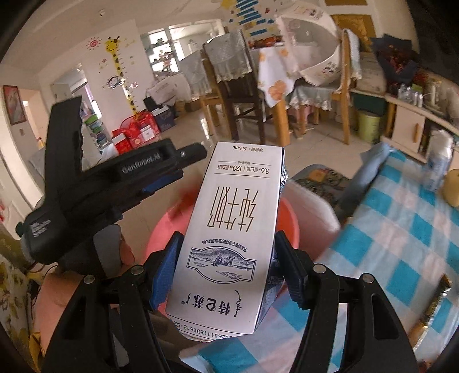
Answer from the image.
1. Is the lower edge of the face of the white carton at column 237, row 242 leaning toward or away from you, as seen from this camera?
Toward
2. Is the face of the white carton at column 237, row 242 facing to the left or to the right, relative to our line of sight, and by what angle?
Left by 6°
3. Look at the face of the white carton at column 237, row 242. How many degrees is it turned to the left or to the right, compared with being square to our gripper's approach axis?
Left by 11°
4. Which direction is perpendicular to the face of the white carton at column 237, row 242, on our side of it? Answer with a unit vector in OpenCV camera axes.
(-0.14, -0.51, -0.85)
